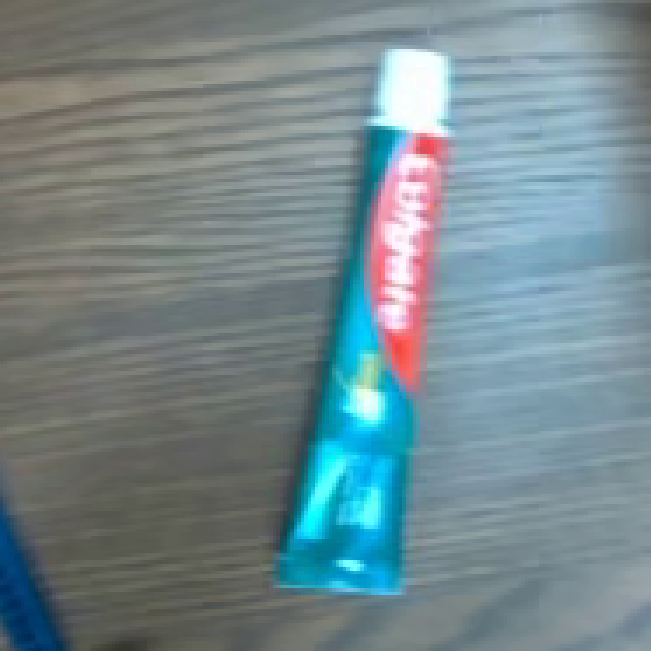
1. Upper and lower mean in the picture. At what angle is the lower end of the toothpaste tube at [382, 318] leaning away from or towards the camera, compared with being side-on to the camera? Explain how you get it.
Ends: lower [339, 594]; upper [423, 51]
Axis, upper to lower (right, down, forward): x=-0.15, y=0.99, z=0.07
Result: away from the camera by 3 degrees
